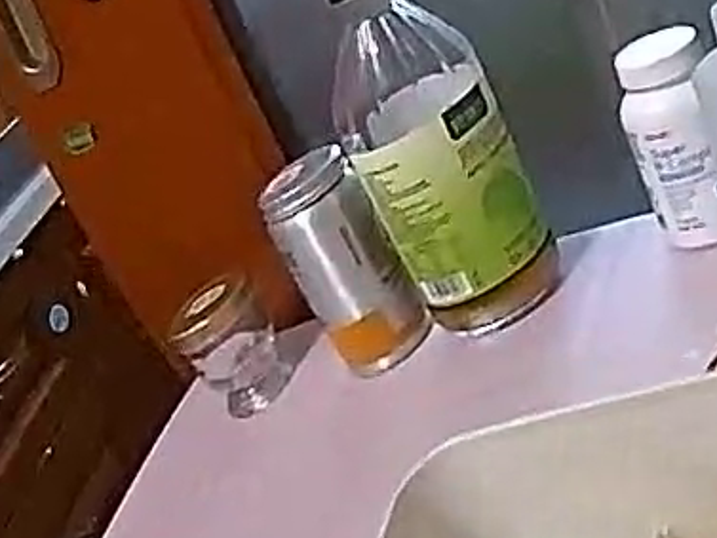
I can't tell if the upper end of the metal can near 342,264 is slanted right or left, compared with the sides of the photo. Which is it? left
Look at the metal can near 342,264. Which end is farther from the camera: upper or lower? the lower end
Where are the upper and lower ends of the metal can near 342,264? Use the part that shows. 291,163 and 397,363
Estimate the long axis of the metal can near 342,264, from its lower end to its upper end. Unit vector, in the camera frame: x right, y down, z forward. [-0.49, -0.82, -0.30]
